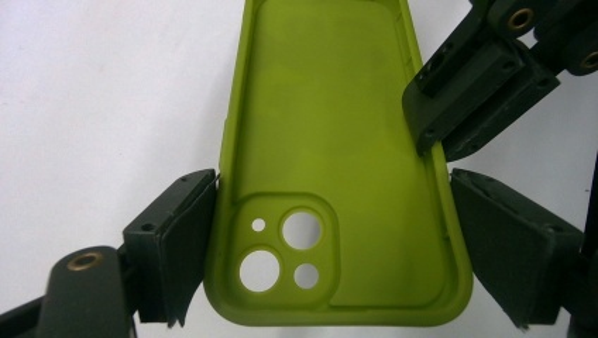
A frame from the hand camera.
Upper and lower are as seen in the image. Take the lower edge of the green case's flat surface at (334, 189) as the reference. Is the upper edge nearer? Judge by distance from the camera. No
